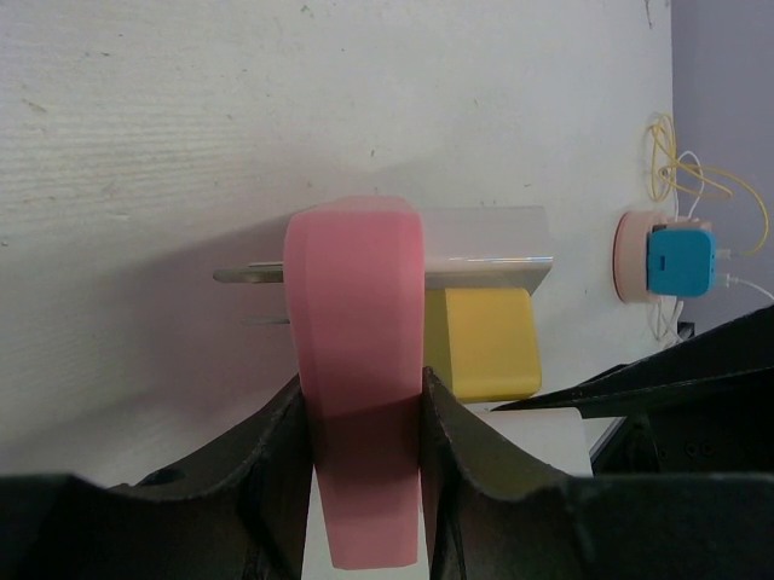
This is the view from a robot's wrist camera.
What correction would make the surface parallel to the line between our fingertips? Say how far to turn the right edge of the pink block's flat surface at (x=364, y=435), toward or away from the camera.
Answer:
turn it toward the camera by 3 deg
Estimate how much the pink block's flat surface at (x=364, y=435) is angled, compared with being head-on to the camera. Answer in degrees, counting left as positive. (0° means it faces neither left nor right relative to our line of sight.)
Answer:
-1
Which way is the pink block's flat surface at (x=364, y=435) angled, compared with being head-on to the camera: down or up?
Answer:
down
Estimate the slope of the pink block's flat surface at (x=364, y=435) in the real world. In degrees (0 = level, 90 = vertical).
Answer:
49 deg
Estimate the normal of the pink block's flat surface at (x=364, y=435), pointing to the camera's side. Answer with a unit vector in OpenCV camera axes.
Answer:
(0.04, 0.53, -0.85)
